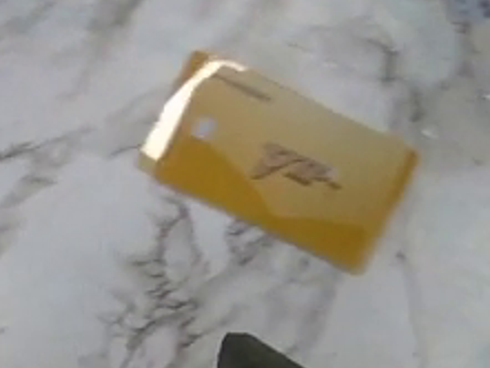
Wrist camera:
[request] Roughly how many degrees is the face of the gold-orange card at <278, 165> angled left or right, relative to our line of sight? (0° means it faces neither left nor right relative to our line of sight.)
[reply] right by 13°
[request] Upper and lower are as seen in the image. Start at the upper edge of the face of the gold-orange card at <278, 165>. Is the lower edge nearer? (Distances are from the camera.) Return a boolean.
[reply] true
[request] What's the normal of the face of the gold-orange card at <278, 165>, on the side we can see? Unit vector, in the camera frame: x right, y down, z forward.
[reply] [0.19, -0.18, -0.97]
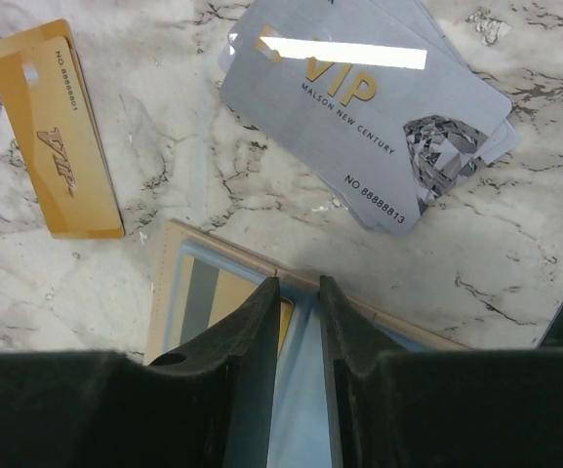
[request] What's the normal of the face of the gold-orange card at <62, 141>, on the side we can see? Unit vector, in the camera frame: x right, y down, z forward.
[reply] [-0.42, 0.30, -0.85]
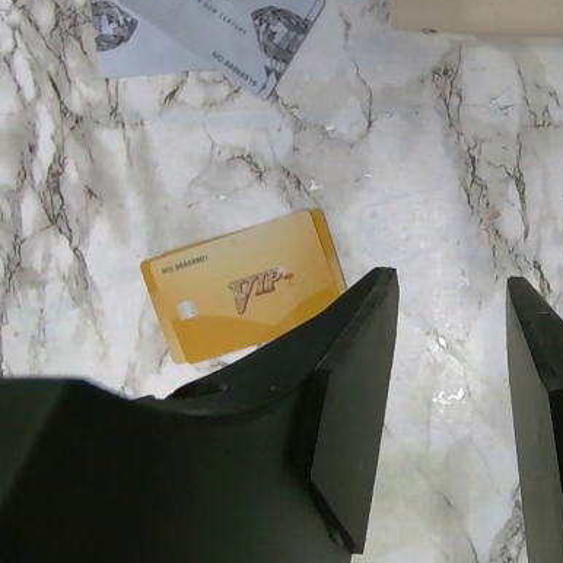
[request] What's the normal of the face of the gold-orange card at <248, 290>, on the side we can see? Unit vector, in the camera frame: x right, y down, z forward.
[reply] [-0.40, 0.21, -0.89]
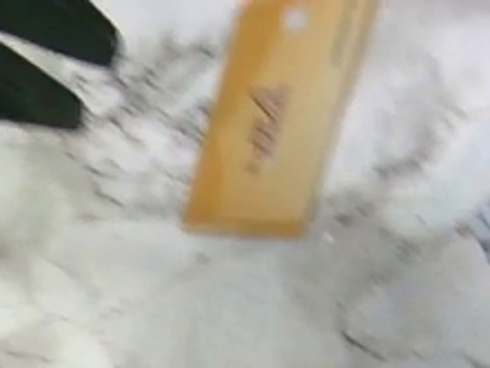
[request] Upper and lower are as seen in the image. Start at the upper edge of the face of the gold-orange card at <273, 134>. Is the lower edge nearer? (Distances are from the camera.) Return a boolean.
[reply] true
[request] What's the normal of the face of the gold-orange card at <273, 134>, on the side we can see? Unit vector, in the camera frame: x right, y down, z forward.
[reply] [-0.48, -0.37, -0.79]
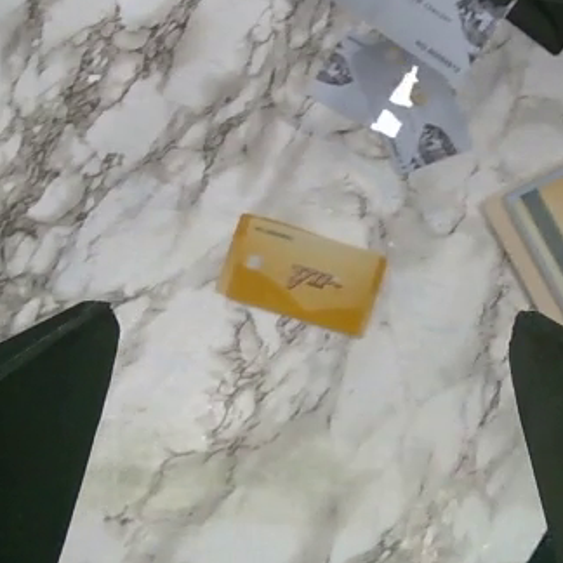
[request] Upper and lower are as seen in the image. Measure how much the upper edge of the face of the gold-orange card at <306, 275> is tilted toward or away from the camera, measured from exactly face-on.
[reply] away by 7°
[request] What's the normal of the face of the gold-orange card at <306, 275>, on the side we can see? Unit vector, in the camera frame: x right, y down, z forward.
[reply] [-0.06, -0.12, -0.99]
